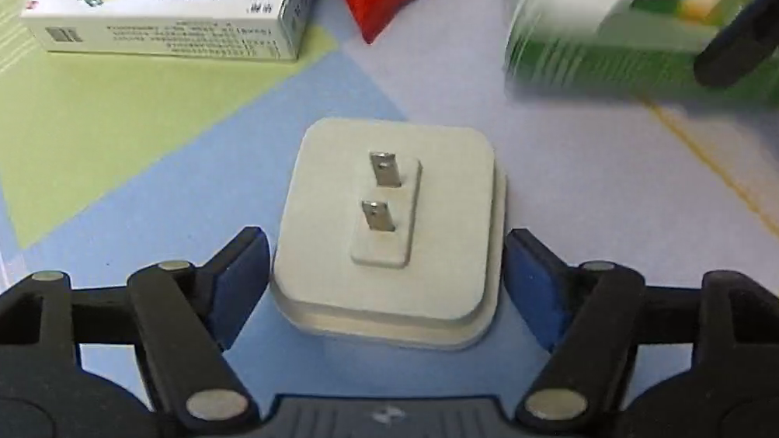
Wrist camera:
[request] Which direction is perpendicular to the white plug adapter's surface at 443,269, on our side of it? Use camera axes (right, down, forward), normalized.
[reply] [-0.08, -0.31, -0.95]
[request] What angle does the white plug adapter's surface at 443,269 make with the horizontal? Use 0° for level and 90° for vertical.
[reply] 1°
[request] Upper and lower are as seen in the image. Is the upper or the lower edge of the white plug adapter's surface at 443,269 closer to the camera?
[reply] lower
